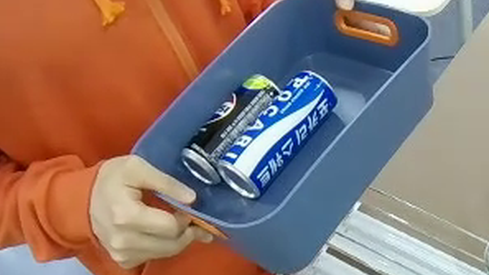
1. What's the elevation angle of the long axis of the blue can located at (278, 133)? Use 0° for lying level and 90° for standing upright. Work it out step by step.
Ends: upper (326, 81); lower (231, 186)
Axis, lower to upper (right, down, forward): (0.63, -0.69, 0.36)
Up: (-0.33, -0.64, -0.70)
Result: 1 degree
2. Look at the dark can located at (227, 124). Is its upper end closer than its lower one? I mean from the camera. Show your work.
Ends: upper (269, 78); lower (187, 170)
Axis, lower to upper (right, down, forward): (0.63, -0.72, 0.31)
Result: no
